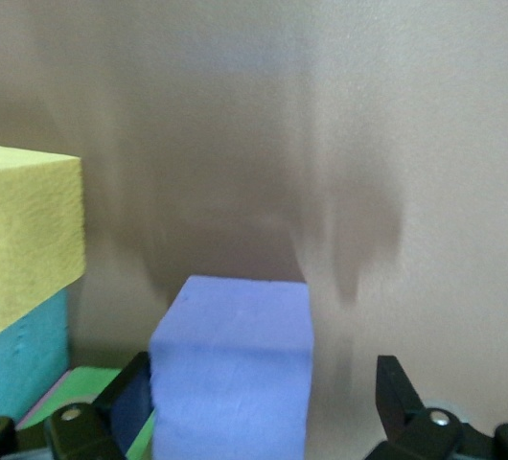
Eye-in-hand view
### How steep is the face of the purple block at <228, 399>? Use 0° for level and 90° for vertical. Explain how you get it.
Normal (right, down, forward): (-0.13, 0.24, -0.96)
Up: (-0.13, 0.27, -0.95)
Result: 2 degrees.

